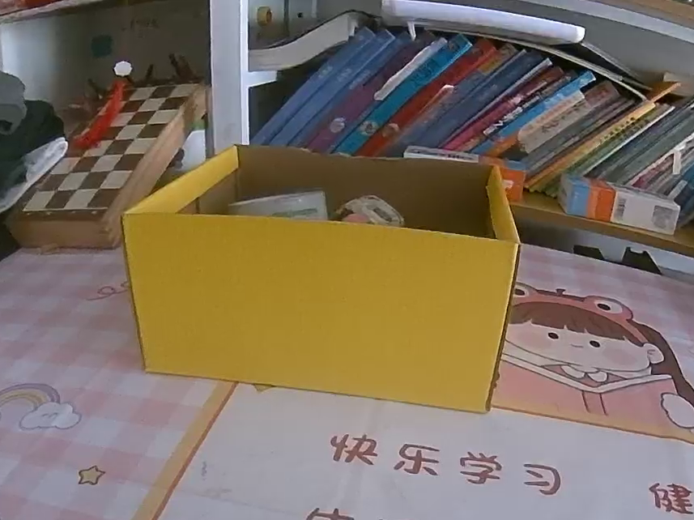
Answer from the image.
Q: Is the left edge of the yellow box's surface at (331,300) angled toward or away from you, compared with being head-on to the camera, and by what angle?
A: 12 degrees away
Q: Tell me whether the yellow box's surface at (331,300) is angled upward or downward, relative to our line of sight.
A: down
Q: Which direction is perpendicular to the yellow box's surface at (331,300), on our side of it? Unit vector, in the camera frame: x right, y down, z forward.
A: x=-0.16, y=0.38, z=-0.91
